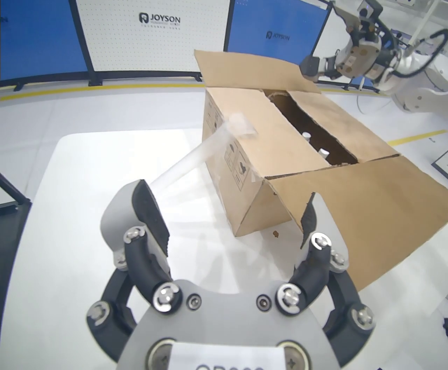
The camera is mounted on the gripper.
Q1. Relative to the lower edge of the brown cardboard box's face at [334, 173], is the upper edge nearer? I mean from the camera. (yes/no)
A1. no

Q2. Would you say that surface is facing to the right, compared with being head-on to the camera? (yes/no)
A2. yes

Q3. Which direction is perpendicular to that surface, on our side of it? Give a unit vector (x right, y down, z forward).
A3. (0.15, -0.64, -0.76)

